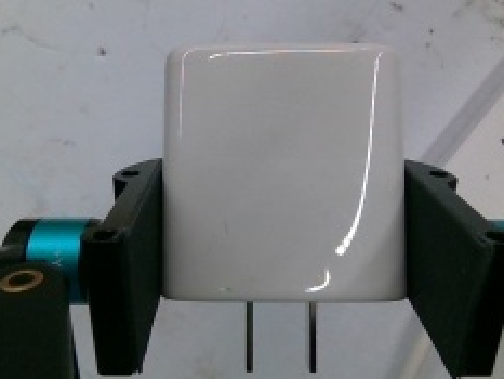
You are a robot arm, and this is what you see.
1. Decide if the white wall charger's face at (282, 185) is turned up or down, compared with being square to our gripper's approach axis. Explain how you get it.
Normal (right, down, forward): (-0.03, -0.05, -1.00)
Fingers: (-0.03, -0.30, 0.95)
Result: Up.
